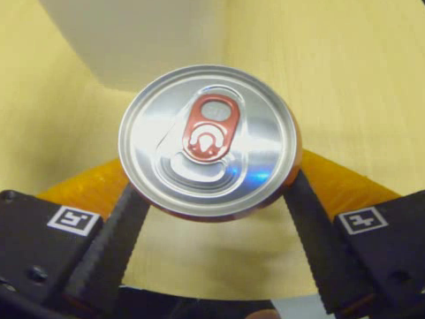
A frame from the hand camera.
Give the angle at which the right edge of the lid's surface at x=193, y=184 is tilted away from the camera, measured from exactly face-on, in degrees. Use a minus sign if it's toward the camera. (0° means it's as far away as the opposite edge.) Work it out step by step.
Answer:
Normal (right, down, forward): (-0.05, 0.03, -1.00)
Result: -7
